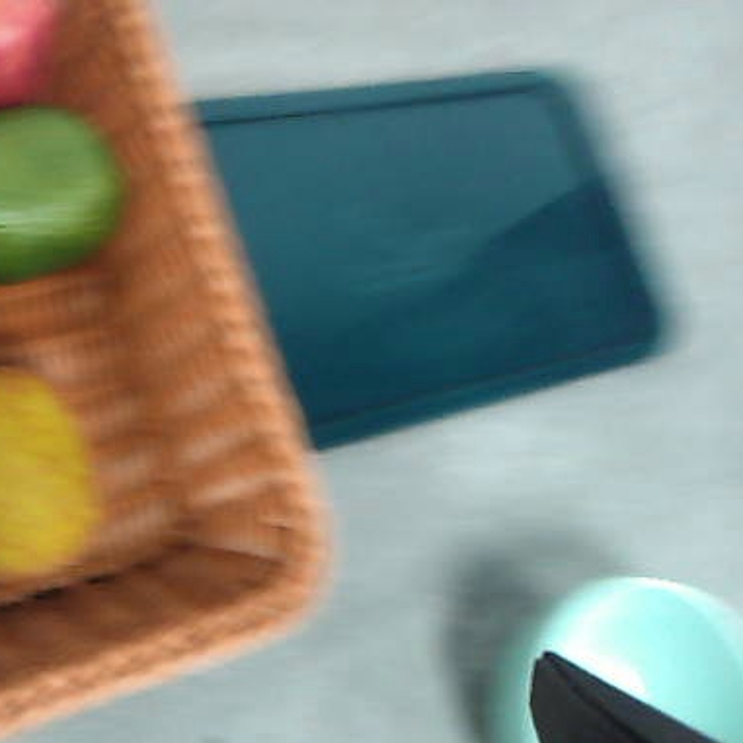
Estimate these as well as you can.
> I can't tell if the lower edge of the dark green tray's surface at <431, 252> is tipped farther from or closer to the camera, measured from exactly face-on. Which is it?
closer
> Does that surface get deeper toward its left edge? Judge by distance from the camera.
no
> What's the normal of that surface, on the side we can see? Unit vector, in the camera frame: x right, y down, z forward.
x=0.48, y=-0.32, z=-0.82
